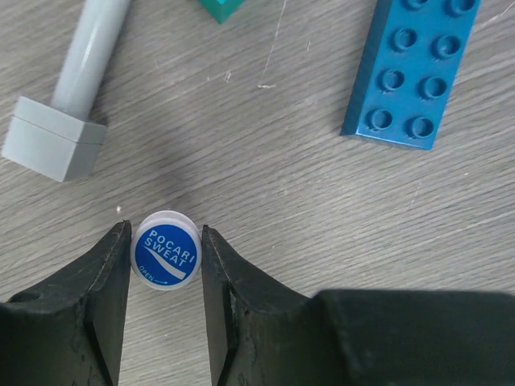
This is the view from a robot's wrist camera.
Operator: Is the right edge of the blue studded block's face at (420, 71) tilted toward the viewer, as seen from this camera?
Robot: No.
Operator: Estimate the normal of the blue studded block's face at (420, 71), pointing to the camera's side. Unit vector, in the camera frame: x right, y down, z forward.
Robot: (0.07, 0.12, -0.99)
